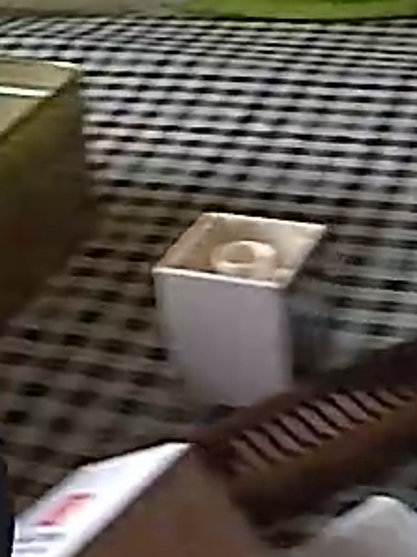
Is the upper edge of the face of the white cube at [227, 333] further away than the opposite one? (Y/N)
N
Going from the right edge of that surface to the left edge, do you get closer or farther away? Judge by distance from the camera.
farther away
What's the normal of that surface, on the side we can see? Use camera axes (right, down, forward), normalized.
[-0.42, 0.46, -0.79]
